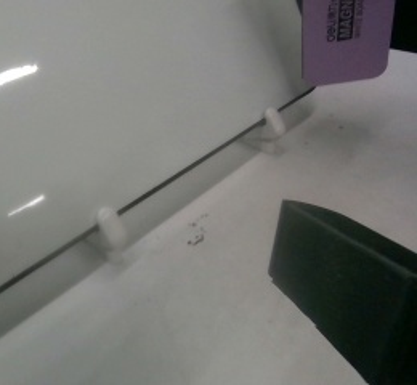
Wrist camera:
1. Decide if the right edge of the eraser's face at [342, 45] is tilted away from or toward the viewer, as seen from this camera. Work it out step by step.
Normal (right, down, forward): [0.19, 0.43, -0.88]
Result: Away from the viewer
